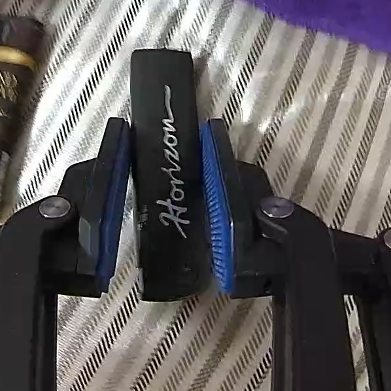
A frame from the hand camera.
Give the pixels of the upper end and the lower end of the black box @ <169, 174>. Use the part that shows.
<160, 48> and <178, 299>
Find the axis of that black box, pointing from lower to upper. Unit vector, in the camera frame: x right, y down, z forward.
(-0.09, -0.99, 0.10)
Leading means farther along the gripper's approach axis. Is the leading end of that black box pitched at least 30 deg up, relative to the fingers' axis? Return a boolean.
True
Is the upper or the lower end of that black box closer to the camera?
Lower
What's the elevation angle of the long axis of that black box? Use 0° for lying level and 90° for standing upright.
2 deg
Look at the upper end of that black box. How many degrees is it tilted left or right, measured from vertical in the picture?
Left by 4 deg
